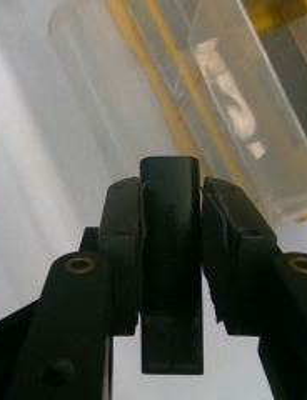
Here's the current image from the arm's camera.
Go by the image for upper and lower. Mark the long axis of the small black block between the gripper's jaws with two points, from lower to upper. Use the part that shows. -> 169,374 and 171,156
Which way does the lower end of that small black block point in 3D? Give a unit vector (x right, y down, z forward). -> [-0.02, 0.98, -0.20]
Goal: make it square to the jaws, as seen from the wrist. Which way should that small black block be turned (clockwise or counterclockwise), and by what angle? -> turn it 2 degrees counterclockwise
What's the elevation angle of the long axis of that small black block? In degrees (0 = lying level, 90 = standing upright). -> 6 degrees
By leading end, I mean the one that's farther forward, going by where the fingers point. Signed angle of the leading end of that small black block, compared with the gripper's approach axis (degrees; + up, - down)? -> 60
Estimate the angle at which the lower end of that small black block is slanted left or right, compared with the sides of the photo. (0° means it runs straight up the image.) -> 1 degree left
